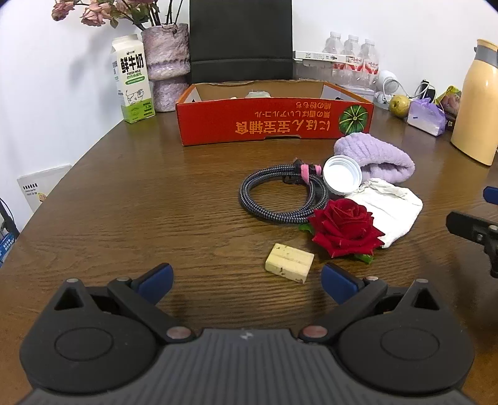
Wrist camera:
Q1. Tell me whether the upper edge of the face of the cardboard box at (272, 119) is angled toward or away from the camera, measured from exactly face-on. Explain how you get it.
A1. Normal (right, down, forward): x=0.10, y=0.64, z=-0.76
Result: Toward

